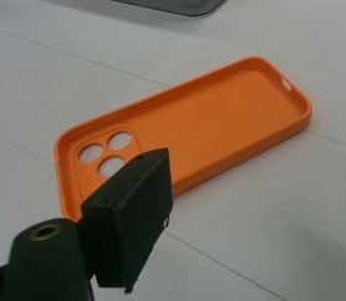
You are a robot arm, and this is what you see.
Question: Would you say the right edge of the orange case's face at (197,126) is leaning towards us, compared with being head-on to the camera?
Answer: Yep.

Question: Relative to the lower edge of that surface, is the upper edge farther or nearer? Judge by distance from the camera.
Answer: Farther.

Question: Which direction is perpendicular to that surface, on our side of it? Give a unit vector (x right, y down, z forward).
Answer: (-0.30, -0.57, -0.77)

